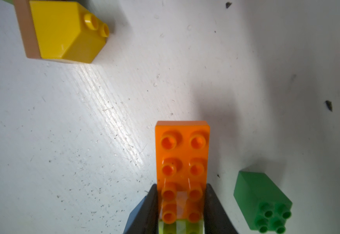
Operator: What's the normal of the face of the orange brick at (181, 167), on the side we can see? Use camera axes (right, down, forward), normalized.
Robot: (-0.02, 0.18, -0.98)
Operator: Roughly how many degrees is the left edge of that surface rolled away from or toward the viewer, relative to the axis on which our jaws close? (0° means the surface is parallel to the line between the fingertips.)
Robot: 4 degrees toward the viewer
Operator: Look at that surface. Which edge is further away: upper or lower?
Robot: the lower edge
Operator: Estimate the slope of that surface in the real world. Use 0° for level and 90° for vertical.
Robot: 7 degrees
